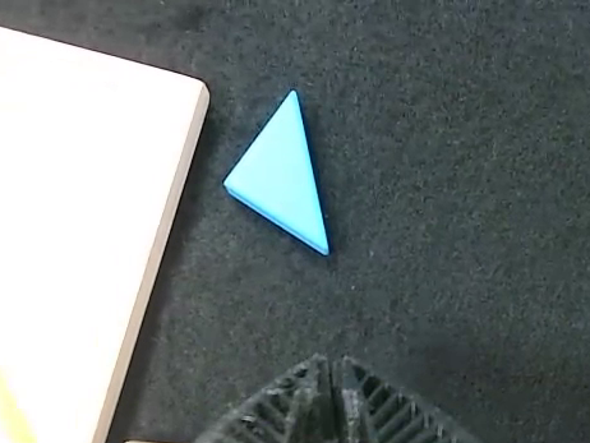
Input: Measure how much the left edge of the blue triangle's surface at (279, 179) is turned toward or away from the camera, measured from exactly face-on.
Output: 6 degrees away from the camera
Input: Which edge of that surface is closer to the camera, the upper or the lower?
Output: the lower edge
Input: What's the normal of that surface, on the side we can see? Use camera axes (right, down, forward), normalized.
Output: x=-0.07, y=-0.26, z=-0.96
